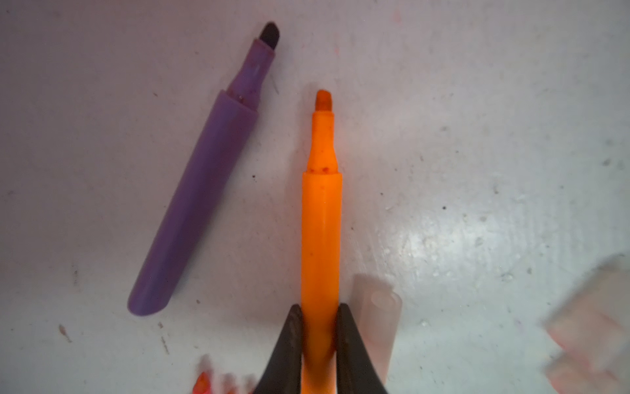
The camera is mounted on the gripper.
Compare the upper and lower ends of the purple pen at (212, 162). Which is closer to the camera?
The upper end.
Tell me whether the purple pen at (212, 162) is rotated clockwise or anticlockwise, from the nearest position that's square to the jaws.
Clockwise.
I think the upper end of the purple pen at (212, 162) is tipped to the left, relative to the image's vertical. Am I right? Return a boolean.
False
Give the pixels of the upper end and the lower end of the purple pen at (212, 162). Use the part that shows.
(276, 25) and (140, 315)
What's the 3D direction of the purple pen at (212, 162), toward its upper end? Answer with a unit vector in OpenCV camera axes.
x=0.52, y=-0.83, z=-0.21
